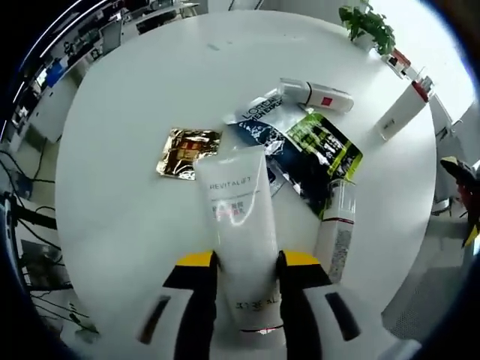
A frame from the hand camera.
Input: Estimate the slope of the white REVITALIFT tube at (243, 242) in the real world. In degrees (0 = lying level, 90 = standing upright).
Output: 16°
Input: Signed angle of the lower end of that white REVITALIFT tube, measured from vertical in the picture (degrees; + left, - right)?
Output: -10
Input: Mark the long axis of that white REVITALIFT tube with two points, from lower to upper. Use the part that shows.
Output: (260, 331) and (228, 151)
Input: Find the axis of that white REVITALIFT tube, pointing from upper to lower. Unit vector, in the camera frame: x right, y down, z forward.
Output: (0.16, 0.99, -0.05)
